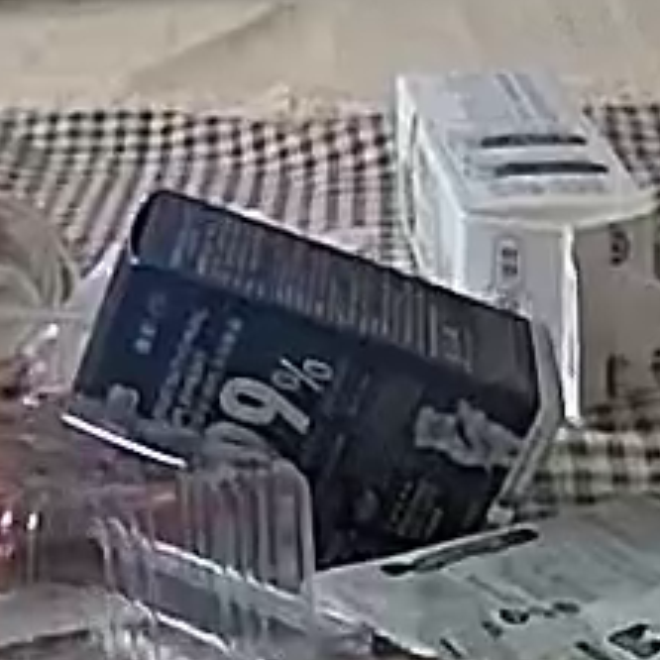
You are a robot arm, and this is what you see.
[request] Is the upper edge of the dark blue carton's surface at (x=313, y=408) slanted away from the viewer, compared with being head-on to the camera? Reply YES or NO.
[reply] NO
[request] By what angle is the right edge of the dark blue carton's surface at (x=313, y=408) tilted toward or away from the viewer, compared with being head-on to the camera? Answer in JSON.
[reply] {"direction": "none", "degrees": 0}
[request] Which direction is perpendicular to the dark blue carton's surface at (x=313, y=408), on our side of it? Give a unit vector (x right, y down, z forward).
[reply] [0.01, 0.32, -0.95]
